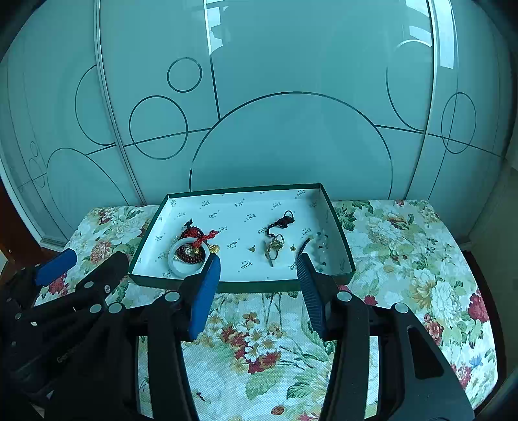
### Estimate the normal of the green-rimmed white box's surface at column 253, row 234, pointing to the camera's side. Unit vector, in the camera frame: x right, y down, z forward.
[-0.08, -0.76, -0.65]

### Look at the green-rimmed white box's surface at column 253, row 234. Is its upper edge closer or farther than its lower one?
farther

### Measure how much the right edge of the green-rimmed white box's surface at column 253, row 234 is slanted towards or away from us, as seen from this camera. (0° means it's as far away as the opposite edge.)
towards by 8 degrees

